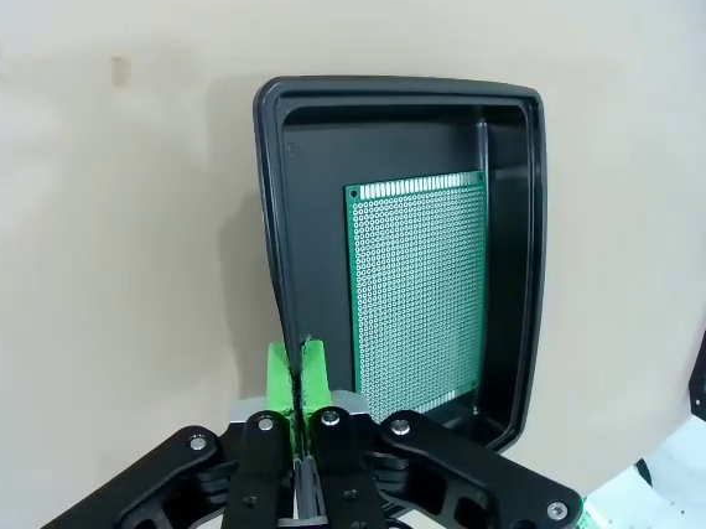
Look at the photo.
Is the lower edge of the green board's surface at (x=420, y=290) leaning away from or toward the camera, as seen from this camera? Away
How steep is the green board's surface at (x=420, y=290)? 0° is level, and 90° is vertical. 5°
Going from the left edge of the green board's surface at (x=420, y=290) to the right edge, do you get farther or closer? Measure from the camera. Farther
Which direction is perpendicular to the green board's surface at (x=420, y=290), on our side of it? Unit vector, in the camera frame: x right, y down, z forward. [0.44, 0.27, -0.85]
